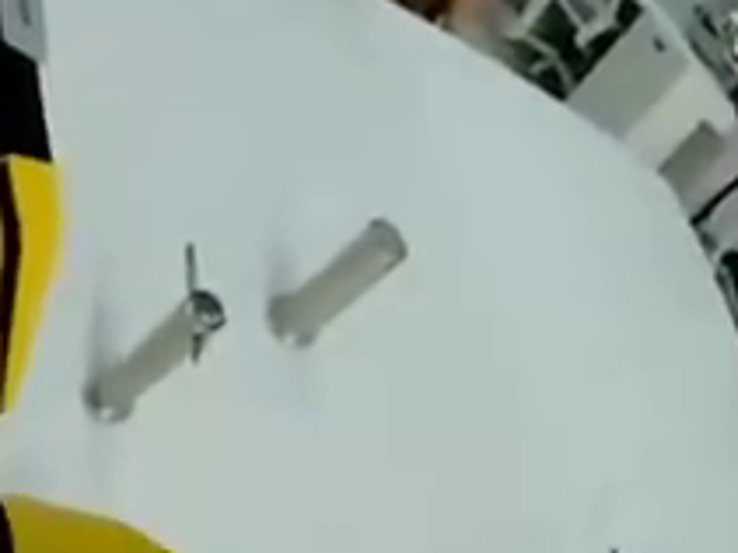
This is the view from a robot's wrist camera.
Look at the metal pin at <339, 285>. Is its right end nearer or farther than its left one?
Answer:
Nearer.
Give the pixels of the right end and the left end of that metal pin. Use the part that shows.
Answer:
<398, 232> and <277, 336>
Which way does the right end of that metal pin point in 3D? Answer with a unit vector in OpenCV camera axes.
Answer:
(0.66, -0.53, -0.52)
